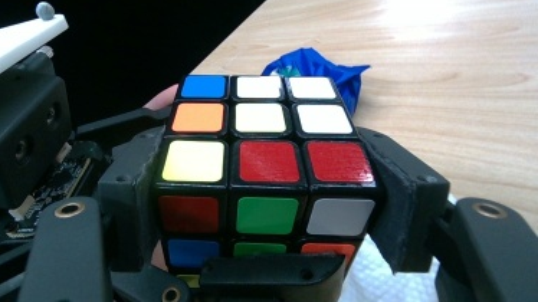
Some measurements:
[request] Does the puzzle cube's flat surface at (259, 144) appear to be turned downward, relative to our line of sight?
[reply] No.
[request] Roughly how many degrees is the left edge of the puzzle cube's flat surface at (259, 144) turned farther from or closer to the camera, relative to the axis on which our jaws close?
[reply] Closer to the camera by 1°.
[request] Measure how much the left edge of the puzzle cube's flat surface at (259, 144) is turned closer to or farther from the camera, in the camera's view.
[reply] Closer to the camera by 7°.
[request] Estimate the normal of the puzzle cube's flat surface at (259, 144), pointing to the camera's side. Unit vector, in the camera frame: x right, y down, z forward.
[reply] (0.11, -0.72, -0.68)
